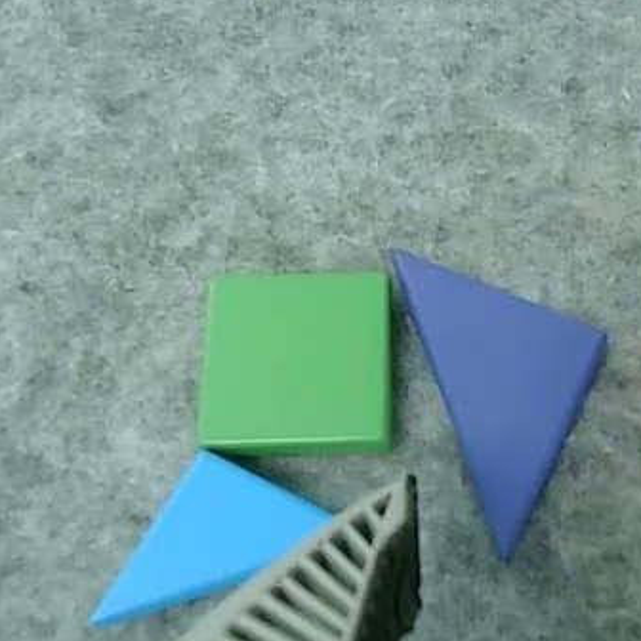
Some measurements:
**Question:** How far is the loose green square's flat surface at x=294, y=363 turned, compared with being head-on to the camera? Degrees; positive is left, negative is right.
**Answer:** 11

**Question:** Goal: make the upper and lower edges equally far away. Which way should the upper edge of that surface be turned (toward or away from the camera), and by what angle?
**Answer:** turn it 23° toward the camera

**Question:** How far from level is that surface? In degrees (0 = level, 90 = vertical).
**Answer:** 4°

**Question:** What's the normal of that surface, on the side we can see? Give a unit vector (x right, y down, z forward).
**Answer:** x=-0.15, y=-0.43, z=-0.89

